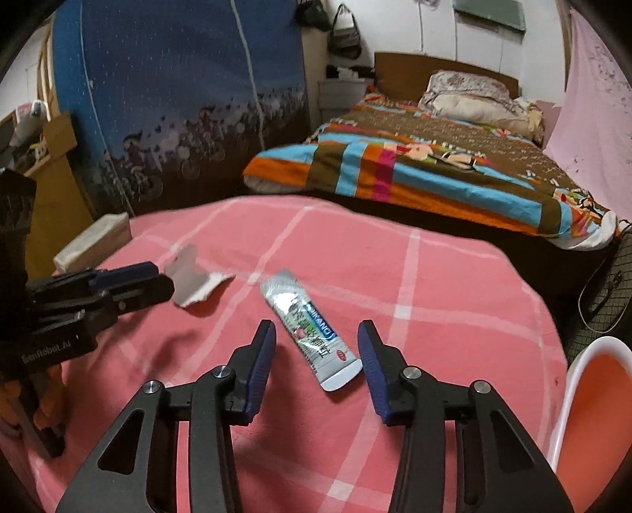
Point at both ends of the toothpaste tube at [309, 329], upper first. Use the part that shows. [273, 275] and [347, 382]
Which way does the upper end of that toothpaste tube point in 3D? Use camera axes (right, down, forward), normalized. x=-0.50, y=-0.54, z=0.68
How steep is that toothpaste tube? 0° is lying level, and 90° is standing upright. 3 degrees.
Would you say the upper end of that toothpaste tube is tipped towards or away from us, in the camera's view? Away from us.
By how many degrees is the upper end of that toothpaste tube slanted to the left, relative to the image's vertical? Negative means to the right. 35
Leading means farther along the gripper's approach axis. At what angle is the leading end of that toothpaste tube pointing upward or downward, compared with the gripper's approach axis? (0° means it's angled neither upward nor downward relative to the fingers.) Upward by 25 degrees.
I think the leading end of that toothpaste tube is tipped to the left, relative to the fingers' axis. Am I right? Yes.
